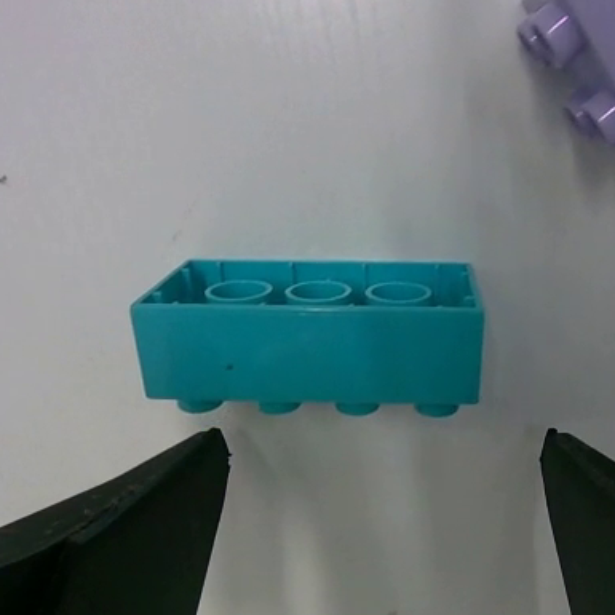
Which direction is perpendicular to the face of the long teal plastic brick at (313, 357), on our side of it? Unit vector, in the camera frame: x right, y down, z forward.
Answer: [-0.15, 0.34, -0.93]
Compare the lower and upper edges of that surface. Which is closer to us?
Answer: upper
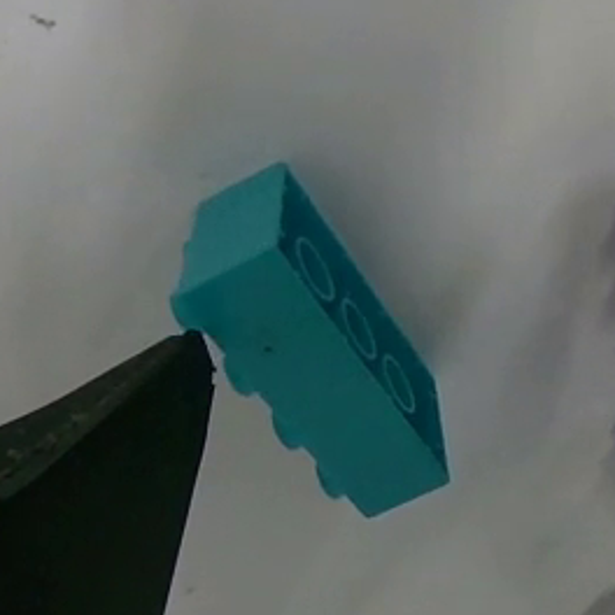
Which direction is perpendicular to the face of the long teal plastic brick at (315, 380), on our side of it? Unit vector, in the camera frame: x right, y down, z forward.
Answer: [-0.03, 0.57, -0.82]
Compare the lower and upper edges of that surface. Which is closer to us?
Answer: upper
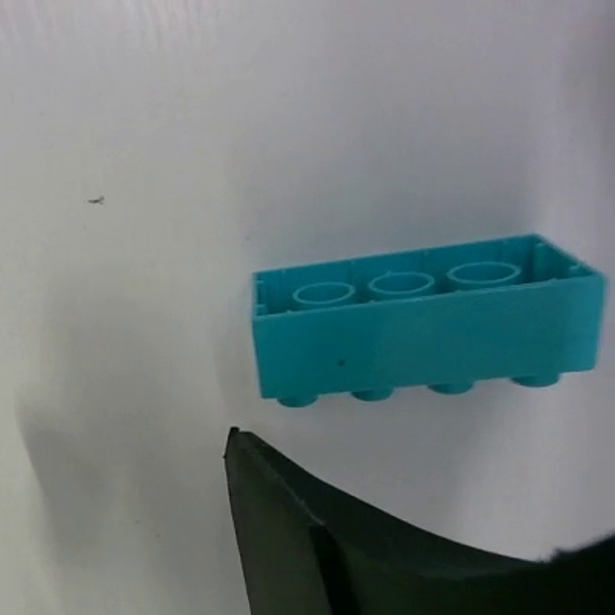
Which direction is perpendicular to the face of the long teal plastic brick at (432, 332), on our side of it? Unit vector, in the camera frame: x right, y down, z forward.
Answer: [0.09, 0.32, -0.94]
